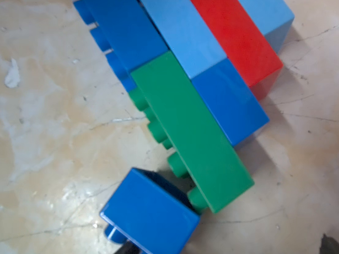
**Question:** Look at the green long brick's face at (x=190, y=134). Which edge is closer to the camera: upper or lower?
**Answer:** Lower

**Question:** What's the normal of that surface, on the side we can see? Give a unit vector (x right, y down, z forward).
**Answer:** (-0.17, -0.26, -0.95)

